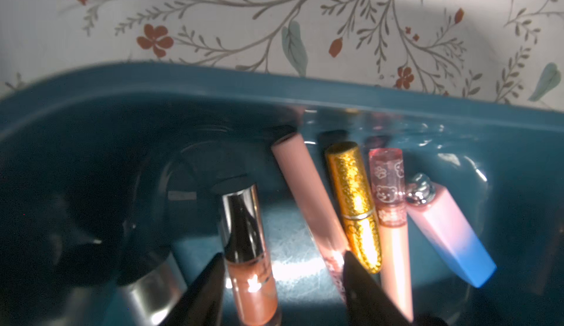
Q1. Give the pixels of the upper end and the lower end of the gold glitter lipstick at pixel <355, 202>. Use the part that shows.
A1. <340, 142> and <372, 273>

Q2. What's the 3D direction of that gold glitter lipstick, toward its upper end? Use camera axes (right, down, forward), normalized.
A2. [-0.29, -0.93, -0.21]

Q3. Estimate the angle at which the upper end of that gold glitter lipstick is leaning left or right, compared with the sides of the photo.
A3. 13 degrees left

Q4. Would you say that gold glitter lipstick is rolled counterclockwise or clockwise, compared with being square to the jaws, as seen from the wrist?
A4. counterclockwise

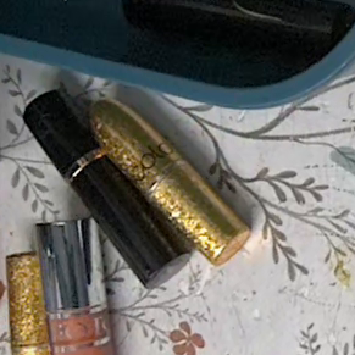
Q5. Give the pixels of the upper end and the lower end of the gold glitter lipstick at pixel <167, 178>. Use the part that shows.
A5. <90, 98> and <240, 253>

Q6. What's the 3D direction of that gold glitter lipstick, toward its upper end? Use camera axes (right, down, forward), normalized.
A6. [-0.66, -0.67, 0.34]

